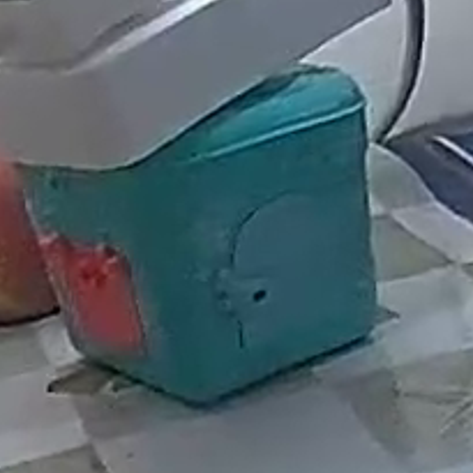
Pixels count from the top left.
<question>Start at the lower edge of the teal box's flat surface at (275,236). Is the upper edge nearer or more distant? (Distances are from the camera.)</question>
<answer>Nearer</answer>
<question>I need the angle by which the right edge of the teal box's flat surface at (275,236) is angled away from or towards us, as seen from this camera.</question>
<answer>Away from us by 40°</answer>
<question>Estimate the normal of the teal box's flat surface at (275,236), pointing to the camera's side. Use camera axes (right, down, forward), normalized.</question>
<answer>[0.60, 0.26, -0.75]</answer>
